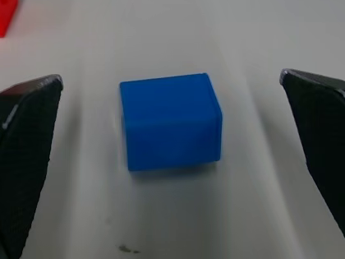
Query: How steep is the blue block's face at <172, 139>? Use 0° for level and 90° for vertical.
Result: 70 degrees
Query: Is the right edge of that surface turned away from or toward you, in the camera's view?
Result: Away
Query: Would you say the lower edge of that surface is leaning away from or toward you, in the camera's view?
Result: Away
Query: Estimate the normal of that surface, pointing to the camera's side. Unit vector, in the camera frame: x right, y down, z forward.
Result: x=0.16, y=0.63, z=-0.76
